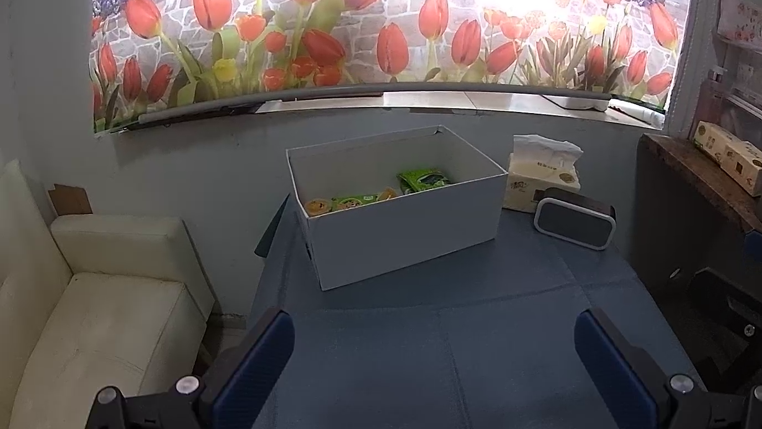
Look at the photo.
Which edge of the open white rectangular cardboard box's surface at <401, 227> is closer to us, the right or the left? The left edge
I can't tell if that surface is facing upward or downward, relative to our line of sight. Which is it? Down
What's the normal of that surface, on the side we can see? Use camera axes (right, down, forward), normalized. x=0.36, y=0.53, z=-0.77
